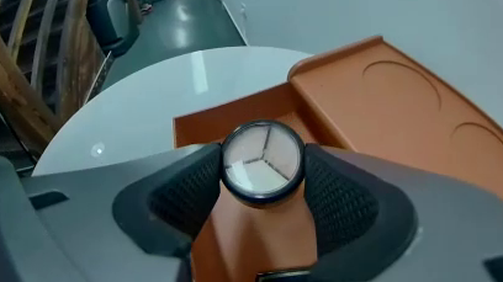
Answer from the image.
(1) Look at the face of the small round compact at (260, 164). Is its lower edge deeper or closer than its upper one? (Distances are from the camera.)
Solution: closer
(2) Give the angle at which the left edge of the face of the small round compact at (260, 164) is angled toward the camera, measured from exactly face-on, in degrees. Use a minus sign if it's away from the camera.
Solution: -3
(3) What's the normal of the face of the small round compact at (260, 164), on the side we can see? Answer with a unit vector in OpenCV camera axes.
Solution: (-0.10, -0.28, -0.95)
